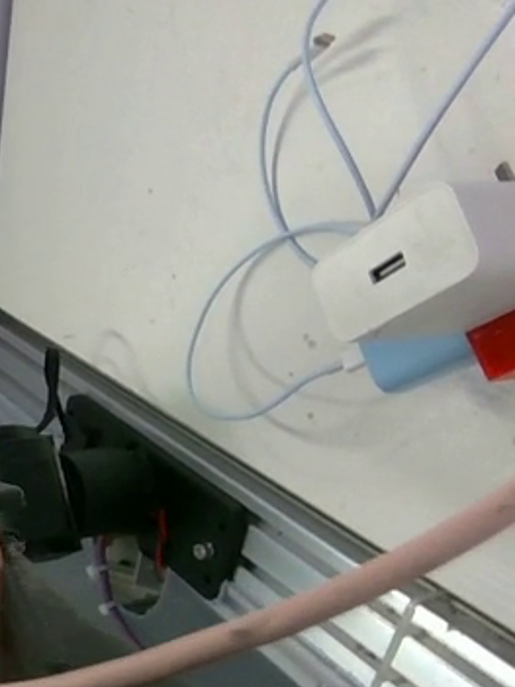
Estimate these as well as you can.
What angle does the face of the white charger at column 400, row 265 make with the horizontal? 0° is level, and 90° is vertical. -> 1°
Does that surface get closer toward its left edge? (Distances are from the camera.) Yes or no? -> No
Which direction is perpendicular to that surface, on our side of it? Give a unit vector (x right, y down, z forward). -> (-0.73, 0.04, -0.68)
